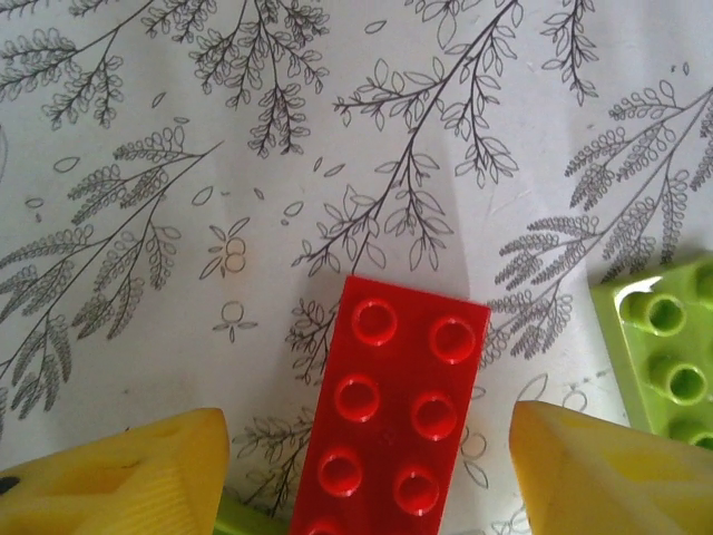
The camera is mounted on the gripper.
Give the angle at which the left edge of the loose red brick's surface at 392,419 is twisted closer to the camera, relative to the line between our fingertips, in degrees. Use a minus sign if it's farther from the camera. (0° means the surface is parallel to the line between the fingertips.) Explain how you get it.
Normal (right, down, forward): (-0.09, 0.03, -1.00)
Line between the fingertips: (1.00, -0.02, -0.02)
Result: -4
